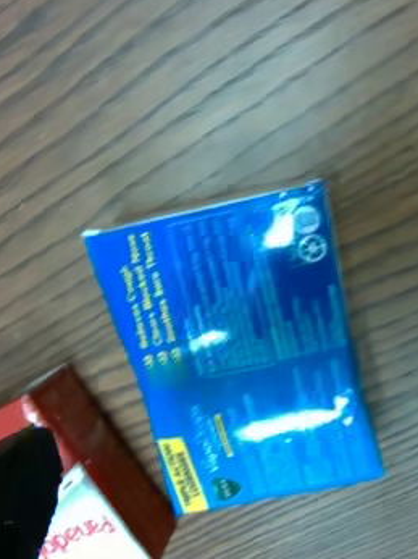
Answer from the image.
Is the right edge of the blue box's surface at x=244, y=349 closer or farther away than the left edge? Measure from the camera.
Closer.
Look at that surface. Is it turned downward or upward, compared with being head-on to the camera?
Downward.
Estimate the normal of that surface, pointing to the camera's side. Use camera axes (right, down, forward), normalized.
x=-0.21, y=0.28, z=-0.94
